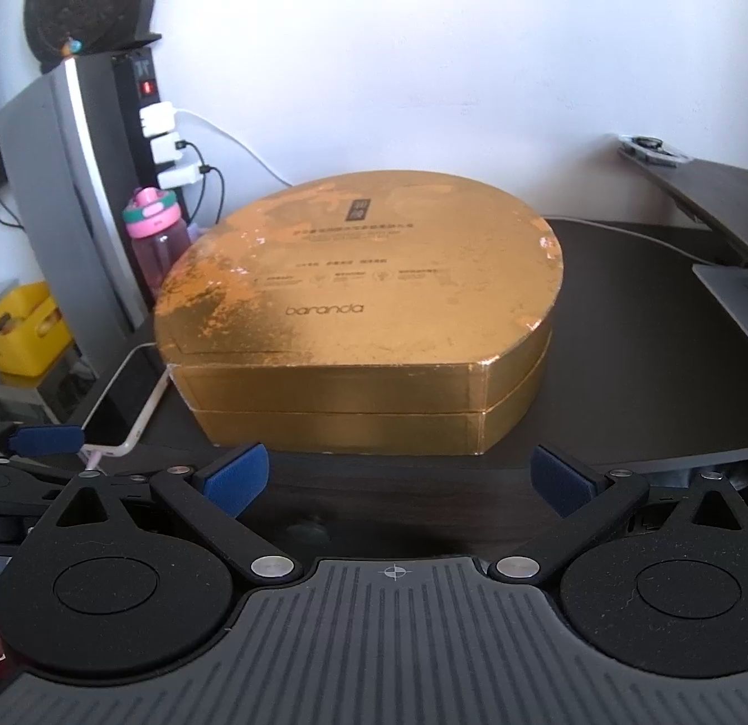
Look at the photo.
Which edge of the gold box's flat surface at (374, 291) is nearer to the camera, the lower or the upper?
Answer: Lower
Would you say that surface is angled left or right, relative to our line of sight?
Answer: Left
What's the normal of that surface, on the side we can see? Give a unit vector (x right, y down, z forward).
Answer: (-0.15, -0.68, -0.72)
